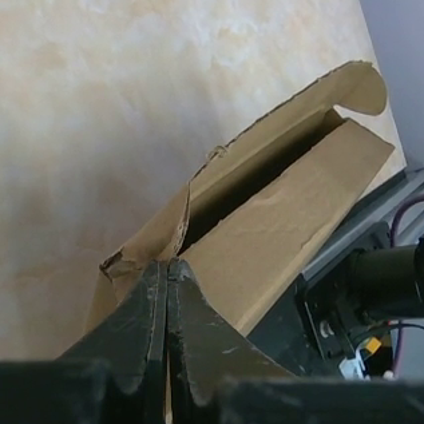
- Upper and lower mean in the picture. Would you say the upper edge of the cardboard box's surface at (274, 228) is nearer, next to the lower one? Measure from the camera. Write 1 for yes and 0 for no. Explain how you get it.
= Normal (right, down, forward): (0.48, -0.59, -0.65)
Result: 0
